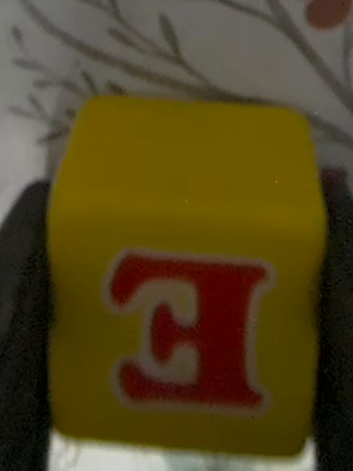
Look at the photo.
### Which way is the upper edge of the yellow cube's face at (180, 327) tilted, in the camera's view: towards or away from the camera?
towards

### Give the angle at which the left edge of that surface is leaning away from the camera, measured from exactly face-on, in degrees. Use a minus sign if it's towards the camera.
3

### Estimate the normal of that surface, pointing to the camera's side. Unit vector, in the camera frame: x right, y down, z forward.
(-0.04, 0.60, -0.80)

